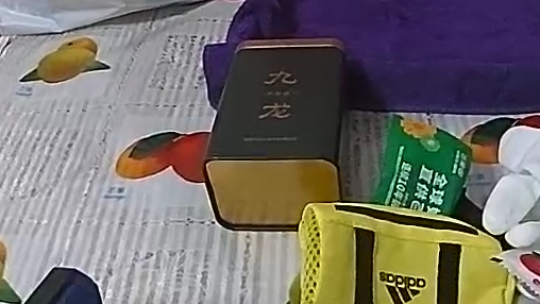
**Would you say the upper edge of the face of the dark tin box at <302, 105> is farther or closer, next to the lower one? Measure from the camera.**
Farther.

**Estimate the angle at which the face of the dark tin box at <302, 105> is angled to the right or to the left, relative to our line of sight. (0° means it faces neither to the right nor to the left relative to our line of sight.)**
7° left.

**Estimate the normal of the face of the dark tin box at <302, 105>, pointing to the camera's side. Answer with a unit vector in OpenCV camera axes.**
x=-0.11, y=-0.72, z=-0.68

